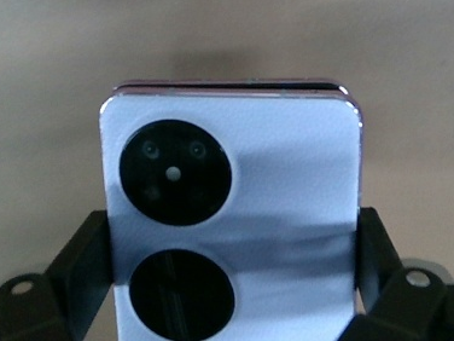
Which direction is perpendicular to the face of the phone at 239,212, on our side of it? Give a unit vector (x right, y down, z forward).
(-0.11, 0.41, -0.91)
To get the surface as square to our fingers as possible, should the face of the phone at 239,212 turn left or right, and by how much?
Turn it right by 2°
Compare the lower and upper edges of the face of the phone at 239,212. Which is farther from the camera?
Lower
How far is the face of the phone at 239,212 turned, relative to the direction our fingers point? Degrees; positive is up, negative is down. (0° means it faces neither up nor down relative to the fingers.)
-4
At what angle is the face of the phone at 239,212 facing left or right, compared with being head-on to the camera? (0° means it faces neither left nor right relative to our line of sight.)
Left by 5°
